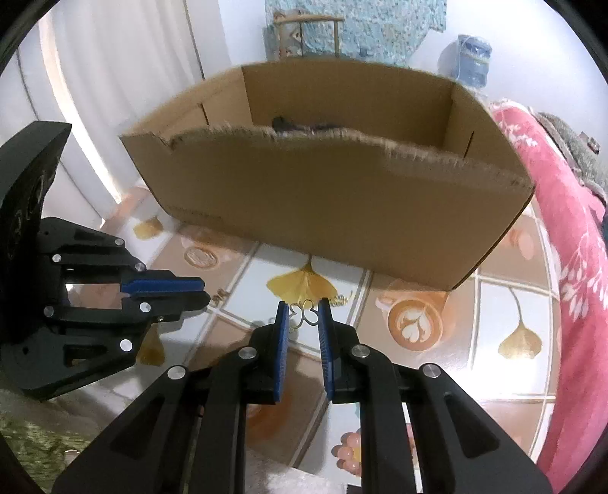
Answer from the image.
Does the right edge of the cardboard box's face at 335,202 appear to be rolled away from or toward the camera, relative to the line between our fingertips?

Toward the camera

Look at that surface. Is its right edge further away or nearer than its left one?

Nearer

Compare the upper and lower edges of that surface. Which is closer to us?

The upper edge

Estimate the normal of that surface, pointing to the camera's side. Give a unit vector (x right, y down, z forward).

x=-0.33, y=0.80, z=-0.50

